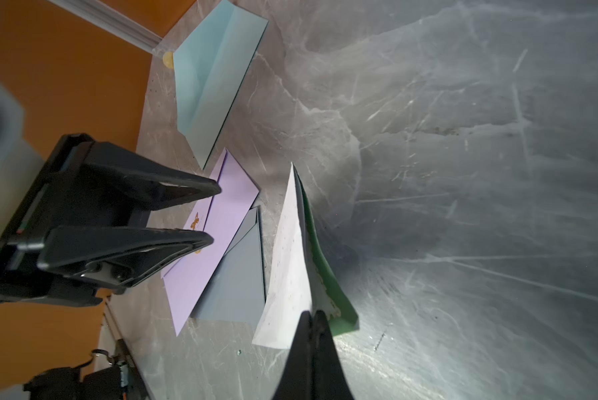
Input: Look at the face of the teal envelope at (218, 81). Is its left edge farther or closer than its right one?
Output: Farther.
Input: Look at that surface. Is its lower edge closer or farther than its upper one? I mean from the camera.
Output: Closer.
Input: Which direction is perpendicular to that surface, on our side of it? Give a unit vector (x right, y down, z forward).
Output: (-0.67, -0.12, -0.73)
